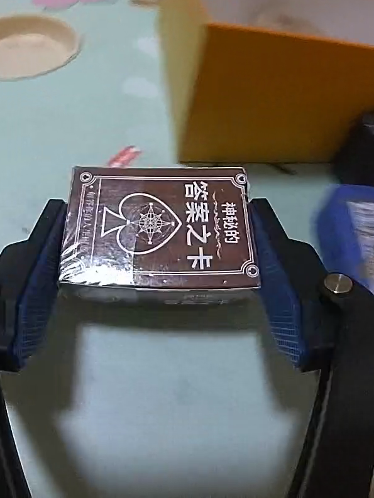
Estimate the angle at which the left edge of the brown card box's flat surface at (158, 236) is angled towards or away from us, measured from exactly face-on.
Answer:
0 degrees.
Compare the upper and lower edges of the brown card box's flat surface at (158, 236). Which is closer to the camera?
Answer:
The lower edge.
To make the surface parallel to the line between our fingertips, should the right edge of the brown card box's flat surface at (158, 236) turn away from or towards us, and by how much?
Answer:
Turn it away from us by 1 degree.
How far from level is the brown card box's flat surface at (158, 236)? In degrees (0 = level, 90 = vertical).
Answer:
8 degrees.
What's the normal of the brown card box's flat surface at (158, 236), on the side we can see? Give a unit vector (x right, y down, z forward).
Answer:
x=0.06, y=-0.42, z=-0.91
